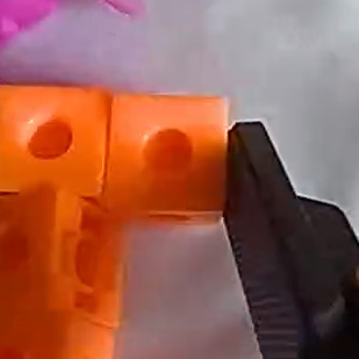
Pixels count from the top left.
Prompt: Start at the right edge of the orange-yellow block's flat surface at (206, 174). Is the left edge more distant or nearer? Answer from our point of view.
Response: Nearer.

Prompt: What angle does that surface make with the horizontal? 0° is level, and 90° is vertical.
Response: 16°.

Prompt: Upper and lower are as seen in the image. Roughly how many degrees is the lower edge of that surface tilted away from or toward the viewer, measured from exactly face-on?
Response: Toward the viewer by 8°.

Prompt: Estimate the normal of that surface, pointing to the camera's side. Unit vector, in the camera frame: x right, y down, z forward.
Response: x=0.17, y=-0.13, z=-0.98

